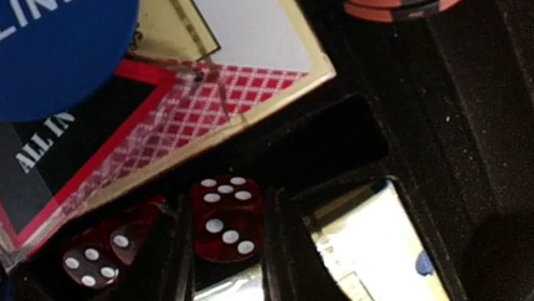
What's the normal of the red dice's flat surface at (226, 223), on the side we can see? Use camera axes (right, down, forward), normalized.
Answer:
(0.18, 0.20, -0.96)
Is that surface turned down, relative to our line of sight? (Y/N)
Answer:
Y
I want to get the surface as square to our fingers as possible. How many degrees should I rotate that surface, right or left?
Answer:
turn it 7° left
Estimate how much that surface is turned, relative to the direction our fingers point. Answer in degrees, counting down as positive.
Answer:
-34
